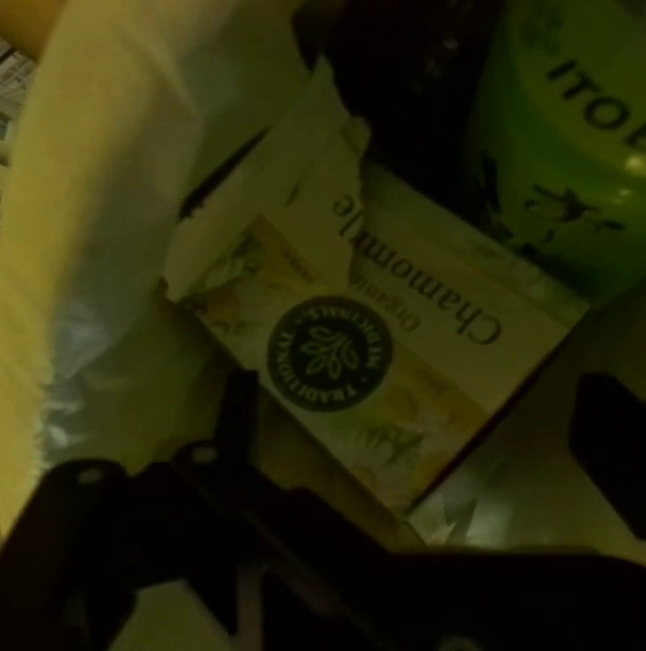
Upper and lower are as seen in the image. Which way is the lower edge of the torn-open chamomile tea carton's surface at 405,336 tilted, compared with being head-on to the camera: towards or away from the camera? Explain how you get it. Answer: Normal (right, down, forward): x=-0.21, y=-0.35, z=-0.91
Result: towards the camera
